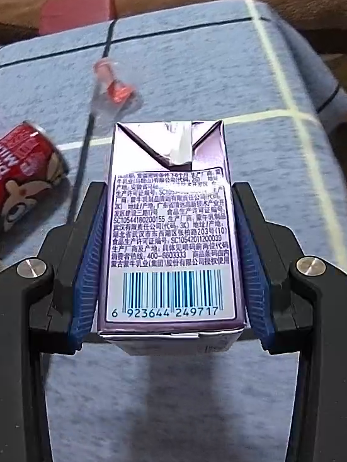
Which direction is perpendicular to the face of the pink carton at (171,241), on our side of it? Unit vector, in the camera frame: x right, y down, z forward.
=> (-0.04, -0.40, -0.91)
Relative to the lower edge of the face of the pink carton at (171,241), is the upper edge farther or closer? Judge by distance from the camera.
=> farther
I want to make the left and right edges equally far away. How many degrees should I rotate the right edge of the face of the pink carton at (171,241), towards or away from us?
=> turn it 3 degrees away from us
